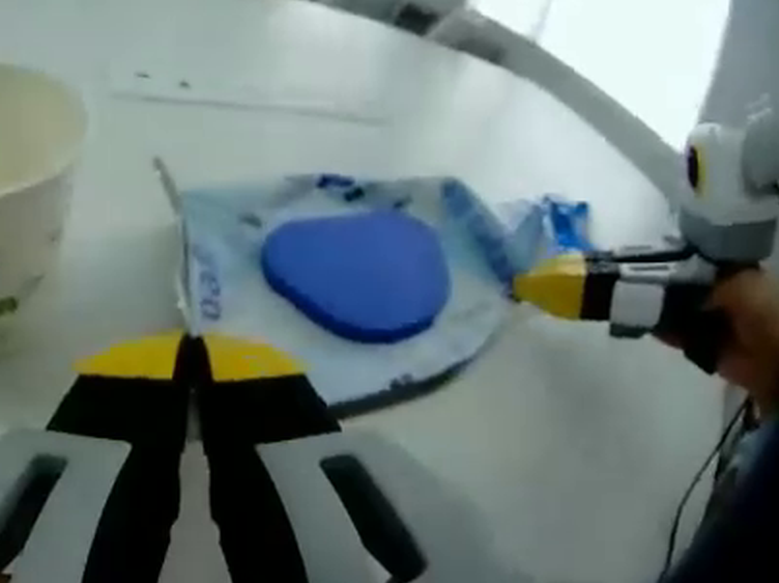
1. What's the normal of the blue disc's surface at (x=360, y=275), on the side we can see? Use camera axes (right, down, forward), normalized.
[0.45, -0.63, -0.63]
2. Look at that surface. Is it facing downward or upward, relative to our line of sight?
Up.
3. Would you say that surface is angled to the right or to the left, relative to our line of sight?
Right.
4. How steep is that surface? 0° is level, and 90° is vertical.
3 degrees.
